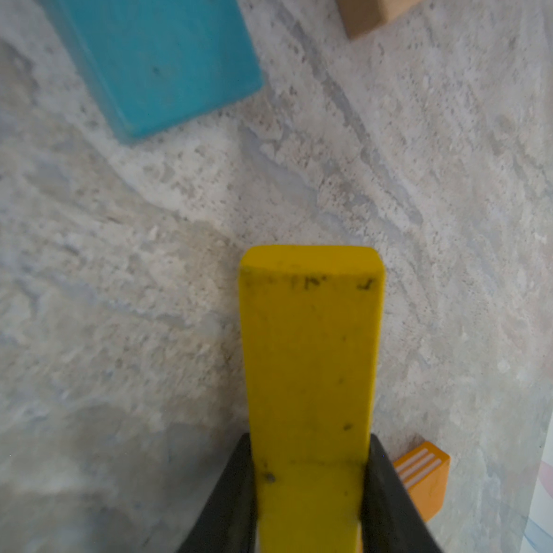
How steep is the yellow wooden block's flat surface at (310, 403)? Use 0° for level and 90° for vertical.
36°

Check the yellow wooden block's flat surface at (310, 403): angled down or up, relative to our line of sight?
down

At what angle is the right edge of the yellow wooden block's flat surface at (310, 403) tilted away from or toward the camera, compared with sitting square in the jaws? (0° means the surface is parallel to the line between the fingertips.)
away by 2°

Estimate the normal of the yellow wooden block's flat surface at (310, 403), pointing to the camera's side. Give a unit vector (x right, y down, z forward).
[-0.09, 0.36, -0.93]

